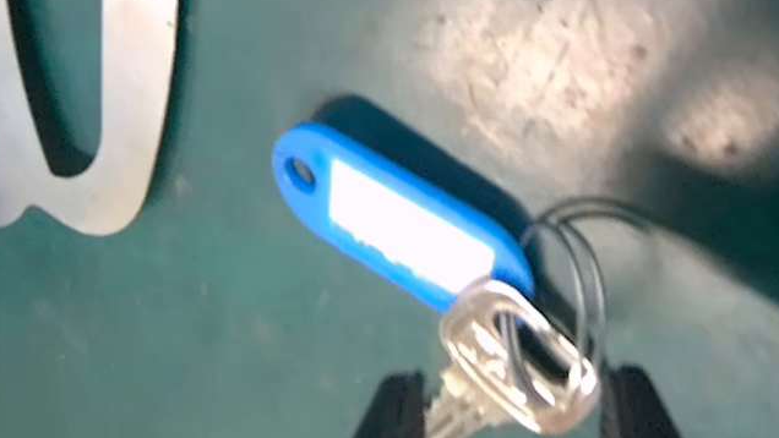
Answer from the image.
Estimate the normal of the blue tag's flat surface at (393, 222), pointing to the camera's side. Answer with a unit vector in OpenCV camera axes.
x=-0.56, y=0.54, z=-0.62
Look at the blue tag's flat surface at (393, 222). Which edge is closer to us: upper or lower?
The upper edge
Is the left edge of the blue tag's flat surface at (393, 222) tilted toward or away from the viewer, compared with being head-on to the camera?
Away
